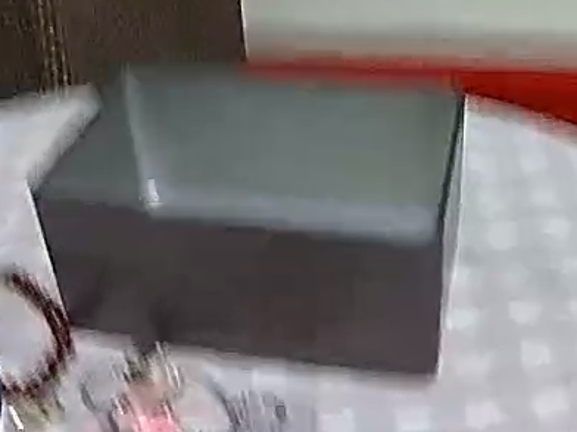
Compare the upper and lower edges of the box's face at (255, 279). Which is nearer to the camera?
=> upper
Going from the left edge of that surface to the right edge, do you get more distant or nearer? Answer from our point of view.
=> nearer
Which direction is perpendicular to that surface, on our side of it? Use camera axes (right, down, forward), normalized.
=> [-0.24, 0.60, -0.76]
